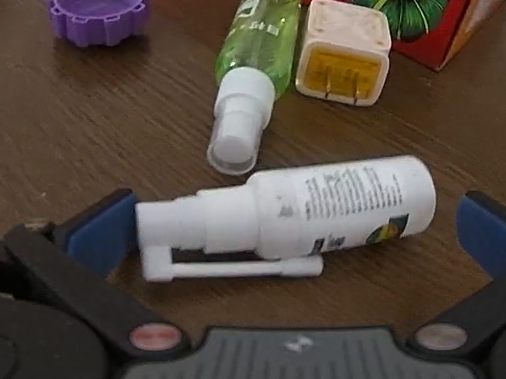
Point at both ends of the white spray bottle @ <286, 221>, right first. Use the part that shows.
<433, 182> and <137, 250>
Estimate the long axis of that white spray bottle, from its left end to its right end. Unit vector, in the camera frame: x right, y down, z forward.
[0.97, -0.21, 0.13]
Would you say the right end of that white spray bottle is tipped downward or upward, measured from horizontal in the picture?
upward
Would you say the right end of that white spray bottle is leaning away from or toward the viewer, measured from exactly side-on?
away from the viewer
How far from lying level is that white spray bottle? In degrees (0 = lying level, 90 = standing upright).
9°
